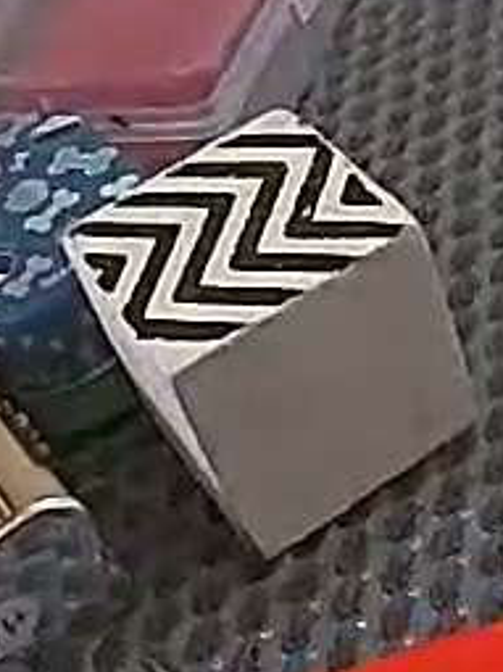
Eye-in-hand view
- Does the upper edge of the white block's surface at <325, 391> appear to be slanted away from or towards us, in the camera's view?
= Towards
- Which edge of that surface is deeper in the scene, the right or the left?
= Right
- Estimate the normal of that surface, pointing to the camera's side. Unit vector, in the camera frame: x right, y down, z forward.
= [0.42, 0.44, -0.79]
